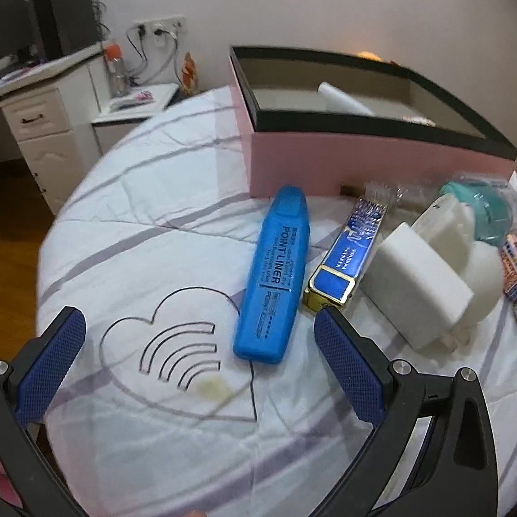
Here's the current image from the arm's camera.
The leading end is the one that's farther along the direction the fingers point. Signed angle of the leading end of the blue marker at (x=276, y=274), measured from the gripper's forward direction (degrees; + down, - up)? -34
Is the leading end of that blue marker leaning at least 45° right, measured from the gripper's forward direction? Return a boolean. false
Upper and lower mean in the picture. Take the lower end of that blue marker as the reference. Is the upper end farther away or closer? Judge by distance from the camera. farther away
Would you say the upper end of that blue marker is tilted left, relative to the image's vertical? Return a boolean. false
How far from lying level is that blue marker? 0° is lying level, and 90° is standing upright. 1°
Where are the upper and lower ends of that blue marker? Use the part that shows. (x=289, y=186) and (x=257, y=361)
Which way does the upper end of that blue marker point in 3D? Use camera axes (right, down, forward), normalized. x=0.18, y=-0.78, z=0.60
